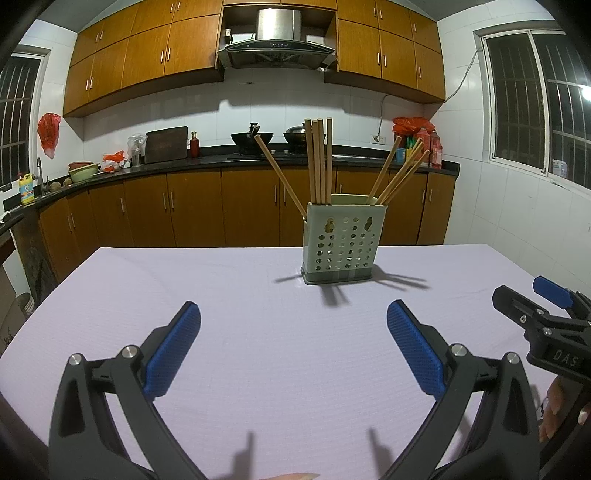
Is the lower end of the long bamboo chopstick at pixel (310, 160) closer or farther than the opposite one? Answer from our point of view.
farther

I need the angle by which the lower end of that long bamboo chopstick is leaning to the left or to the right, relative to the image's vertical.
4 degrees to the right

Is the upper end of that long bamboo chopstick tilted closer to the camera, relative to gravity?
yes

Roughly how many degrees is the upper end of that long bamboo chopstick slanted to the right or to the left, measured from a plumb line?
6 degrees to the left

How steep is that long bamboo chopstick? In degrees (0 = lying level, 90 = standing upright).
67 degrees

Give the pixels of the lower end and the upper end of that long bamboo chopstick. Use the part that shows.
(313, 203) and (307, 118)

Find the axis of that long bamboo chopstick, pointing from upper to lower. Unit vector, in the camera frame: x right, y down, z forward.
(0.09, 0.70, 0.71)

